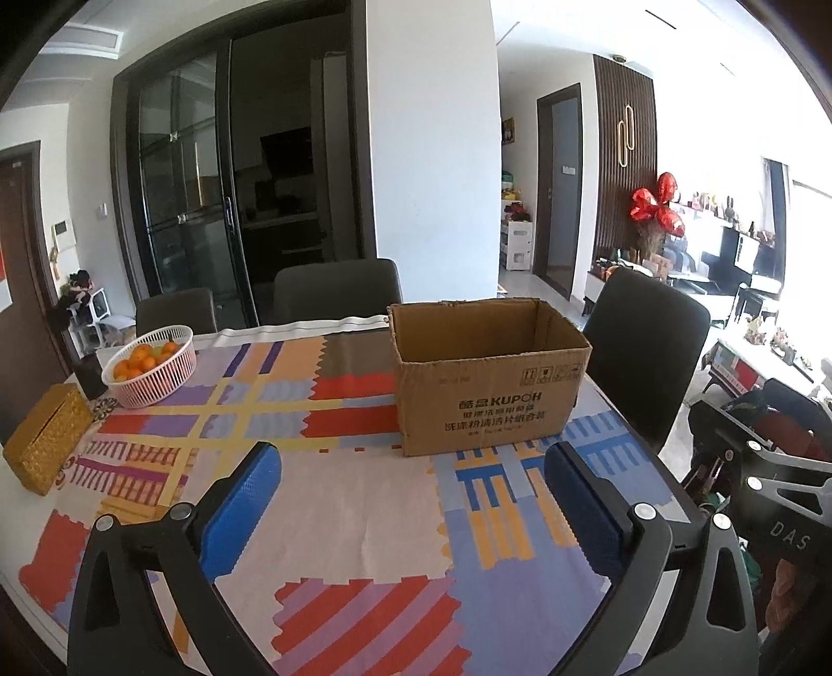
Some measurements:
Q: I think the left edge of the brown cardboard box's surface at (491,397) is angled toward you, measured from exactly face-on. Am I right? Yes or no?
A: yes
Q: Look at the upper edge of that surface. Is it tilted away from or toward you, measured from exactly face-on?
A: toward
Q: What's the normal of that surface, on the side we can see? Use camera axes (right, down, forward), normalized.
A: (0.10, 0.51, -0.85)
